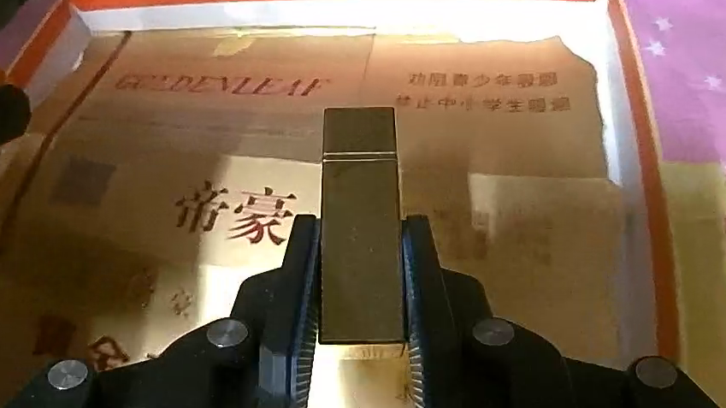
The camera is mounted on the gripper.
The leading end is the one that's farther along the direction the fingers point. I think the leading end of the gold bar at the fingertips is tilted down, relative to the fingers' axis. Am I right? no
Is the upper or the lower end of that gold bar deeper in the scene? the upper end
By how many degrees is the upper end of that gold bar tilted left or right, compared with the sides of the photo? 0 deg
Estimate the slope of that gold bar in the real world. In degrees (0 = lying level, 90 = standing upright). 5 deg
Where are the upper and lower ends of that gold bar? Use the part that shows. column 361, row 108 and column 360, row 344
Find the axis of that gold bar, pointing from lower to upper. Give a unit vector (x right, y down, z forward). (0.00, -0.91, 0.42)
